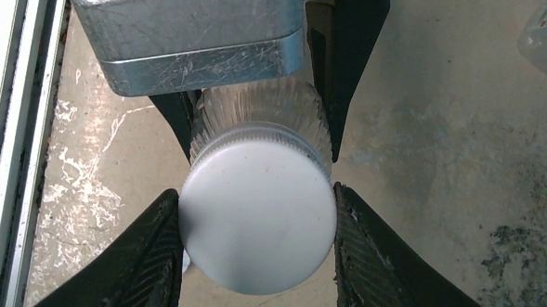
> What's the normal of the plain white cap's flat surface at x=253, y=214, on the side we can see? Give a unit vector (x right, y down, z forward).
(0.04, 0.34, -0.94)
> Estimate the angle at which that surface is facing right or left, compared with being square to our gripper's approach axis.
0 degrees
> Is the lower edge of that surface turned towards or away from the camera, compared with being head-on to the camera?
away from the camera
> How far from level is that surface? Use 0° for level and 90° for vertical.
14 degrees
